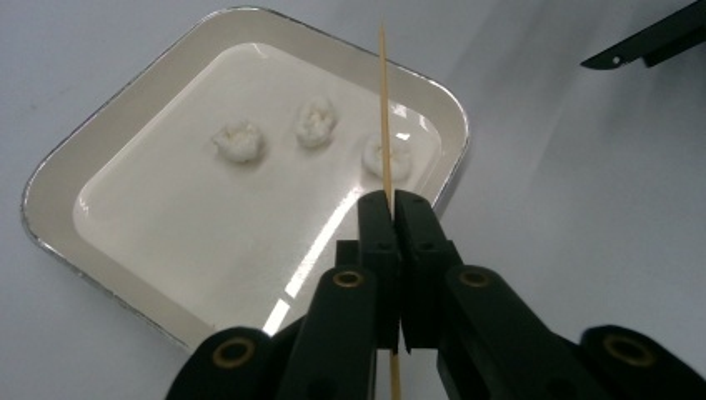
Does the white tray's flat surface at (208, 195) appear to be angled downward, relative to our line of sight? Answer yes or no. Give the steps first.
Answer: Normal (right, down, forward): x=0.02, y=-0.42, z=-0.91
Result: no
